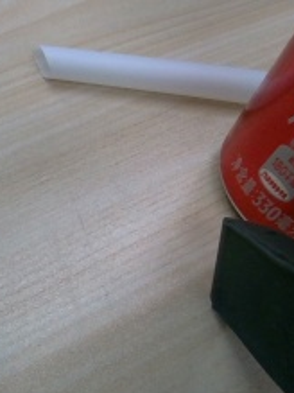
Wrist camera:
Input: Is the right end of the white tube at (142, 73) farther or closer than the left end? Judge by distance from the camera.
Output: farther
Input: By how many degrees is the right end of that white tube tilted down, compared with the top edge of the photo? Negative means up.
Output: 8
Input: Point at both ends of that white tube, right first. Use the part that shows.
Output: (260, 89) and (36, 59)
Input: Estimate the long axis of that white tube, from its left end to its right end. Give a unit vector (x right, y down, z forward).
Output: (0.97, 0.16, 0.20)
